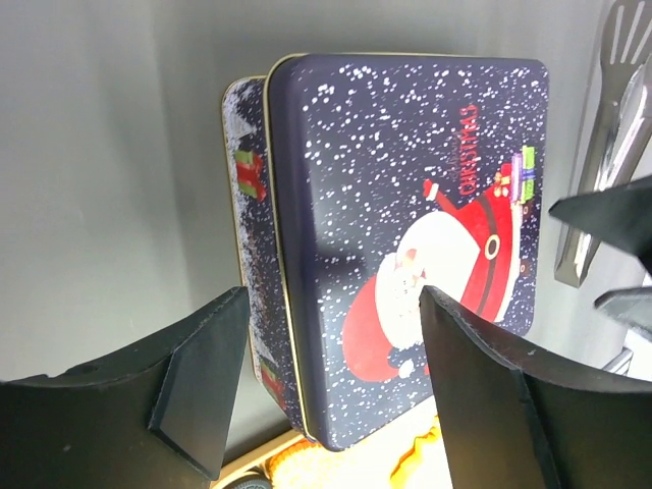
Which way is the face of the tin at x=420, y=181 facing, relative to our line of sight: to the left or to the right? To the right.
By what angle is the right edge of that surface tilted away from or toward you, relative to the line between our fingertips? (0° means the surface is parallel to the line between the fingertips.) 37° away from me.
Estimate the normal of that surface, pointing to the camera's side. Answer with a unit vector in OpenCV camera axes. (0.57, 0.18, -0.80)
